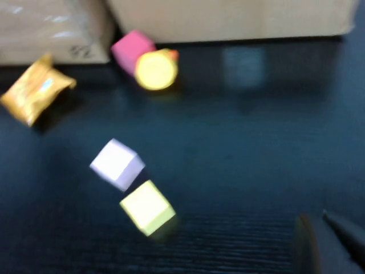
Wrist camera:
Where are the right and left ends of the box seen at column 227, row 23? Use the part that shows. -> column 355, row 20 and column 110, row 25
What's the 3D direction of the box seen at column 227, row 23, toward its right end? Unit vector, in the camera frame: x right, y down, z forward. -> (0.99, 0.03, -0.14)
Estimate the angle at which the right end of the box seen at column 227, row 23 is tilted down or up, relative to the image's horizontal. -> 1 degree up
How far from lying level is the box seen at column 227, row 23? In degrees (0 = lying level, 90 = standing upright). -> 1 degree
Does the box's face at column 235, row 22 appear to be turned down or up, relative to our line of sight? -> Down
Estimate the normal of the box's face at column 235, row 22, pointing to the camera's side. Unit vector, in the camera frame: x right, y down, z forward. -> (-0.08, 0.90, -0.42)
